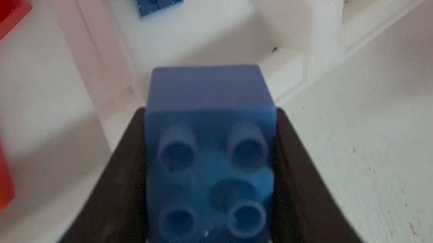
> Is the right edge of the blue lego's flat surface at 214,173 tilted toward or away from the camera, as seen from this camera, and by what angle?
away by 5°
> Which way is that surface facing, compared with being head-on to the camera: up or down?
down
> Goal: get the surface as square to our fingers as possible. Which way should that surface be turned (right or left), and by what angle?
turn it left by 2°
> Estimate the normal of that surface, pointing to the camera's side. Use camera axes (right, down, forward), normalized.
(0.07, 0.55, -0.83)
